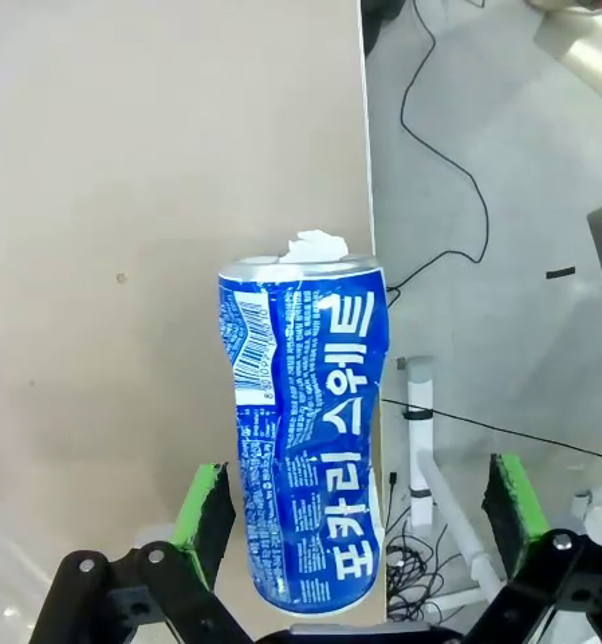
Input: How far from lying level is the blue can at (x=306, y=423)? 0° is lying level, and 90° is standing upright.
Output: 0°
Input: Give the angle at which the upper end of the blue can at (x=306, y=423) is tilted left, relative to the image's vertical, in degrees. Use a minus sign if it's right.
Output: 3
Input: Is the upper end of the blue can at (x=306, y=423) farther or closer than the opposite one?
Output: closer
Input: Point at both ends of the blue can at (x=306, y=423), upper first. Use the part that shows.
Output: (x=299, y=231) and (x=318, y=615)
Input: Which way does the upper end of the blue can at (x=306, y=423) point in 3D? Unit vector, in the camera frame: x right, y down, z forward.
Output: (-0.03, -0.97, -0.22)
